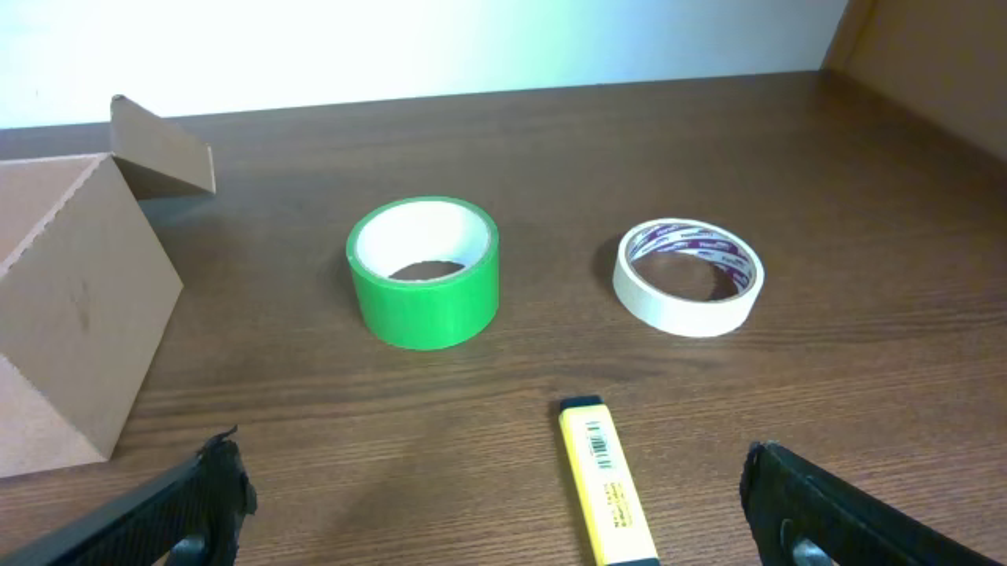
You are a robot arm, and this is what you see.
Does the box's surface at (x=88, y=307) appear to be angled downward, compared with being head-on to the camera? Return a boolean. False
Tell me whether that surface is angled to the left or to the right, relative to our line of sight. To the right
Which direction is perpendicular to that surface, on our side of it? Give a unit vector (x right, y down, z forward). x=0.99, y=-0.10, z=0.14
